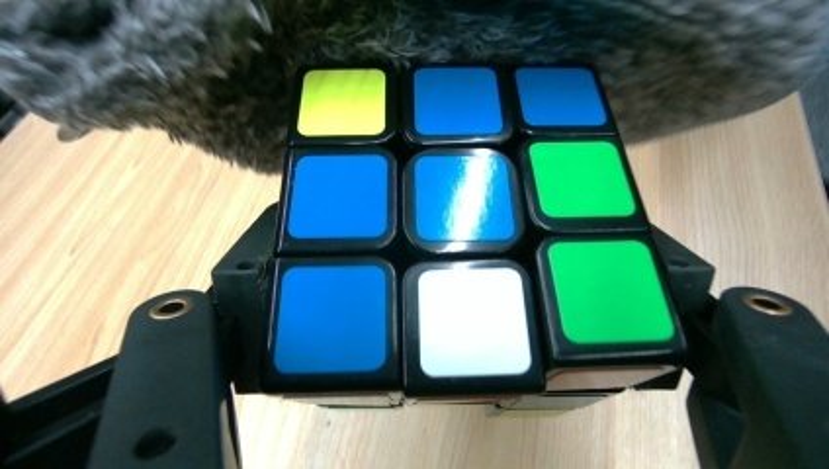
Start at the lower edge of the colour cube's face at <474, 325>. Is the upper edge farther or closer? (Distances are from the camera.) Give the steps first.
Normal (right, down, forward): [-0.02, -0.40, -0.92]
Result: farther

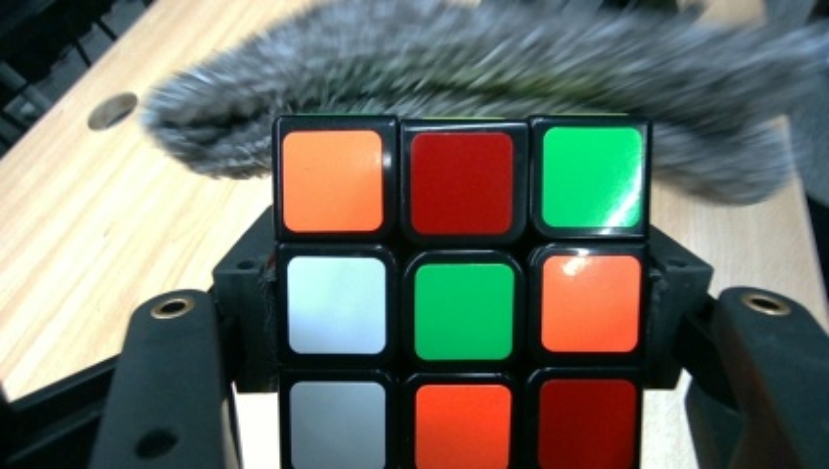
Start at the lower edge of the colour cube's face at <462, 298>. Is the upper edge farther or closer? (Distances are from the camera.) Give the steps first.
Normal (right, down, forward): [-0.01, 0.08, -1.00]
Result: closer

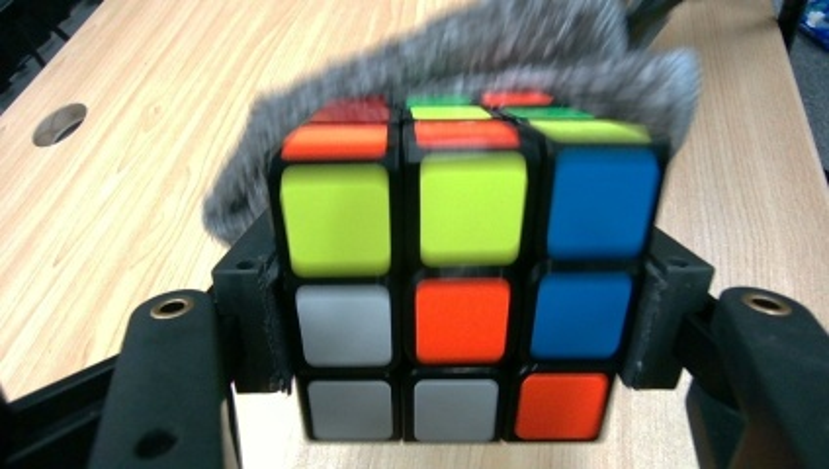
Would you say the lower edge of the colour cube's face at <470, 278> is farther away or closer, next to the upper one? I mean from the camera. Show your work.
Normal (right, down, forward): [-0.02, 0.37, -0.93]
Result: farther away

